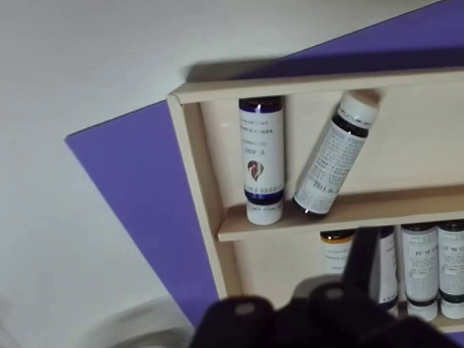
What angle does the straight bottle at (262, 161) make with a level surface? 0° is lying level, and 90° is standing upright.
2 deg.
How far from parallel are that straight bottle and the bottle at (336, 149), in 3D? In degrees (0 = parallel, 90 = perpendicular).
23 deg.
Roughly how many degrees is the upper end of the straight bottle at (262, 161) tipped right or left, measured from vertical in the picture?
2 deg left.
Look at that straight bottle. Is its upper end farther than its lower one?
No.
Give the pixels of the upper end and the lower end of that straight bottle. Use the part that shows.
(260, 96) and (264, 225)
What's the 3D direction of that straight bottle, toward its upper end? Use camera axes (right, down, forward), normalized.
(-0.04, -0.90, -0.42)
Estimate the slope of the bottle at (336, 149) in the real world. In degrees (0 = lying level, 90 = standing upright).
4 deg.
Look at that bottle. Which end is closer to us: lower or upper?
Upper.
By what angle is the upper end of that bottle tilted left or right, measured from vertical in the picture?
26 deg right.
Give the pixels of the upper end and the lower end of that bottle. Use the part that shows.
(367, 85) and (305, 213)
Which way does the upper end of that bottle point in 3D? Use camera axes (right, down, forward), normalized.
(0.34, -0.86, -0.39)
